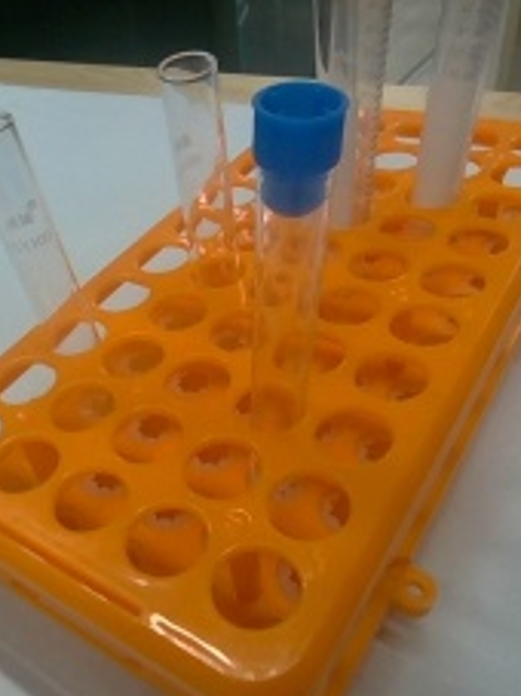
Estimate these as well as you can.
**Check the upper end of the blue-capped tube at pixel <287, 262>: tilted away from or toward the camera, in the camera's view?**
toward

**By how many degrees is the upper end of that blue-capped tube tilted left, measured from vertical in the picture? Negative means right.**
-4

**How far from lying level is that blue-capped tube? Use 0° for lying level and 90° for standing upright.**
84°

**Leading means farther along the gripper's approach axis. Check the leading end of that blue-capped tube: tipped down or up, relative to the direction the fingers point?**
down

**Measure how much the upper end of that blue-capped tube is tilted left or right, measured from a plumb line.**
right by 6°

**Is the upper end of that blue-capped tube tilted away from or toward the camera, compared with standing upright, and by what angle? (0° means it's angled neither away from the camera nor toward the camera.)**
toward by 2°

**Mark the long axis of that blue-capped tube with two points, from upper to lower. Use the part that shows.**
<299, 81> and <275, 429>

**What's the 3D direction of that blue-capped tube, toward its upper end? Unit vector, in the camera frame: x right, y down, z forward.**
[0.03, -0.72, -0.69]

